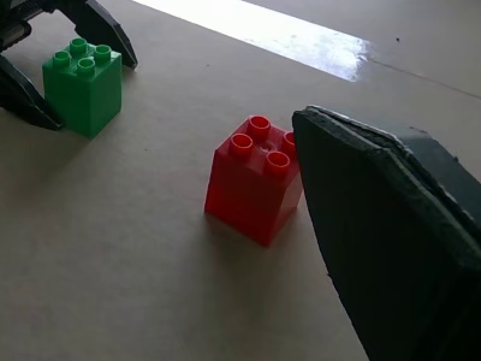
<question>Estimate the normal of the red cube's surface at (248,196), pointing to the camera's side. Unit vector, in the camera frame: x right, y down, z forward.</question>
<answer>x=-0.45, y=0.51, z=-0.73</answer>
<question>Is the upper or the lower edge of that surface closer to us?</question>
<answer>The upper edge.</answer>
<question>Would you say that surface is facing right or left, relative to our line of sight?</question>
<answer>Left.</answer>
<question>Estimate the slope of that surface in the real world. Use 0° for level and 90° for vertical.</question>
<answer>85°.</answer>
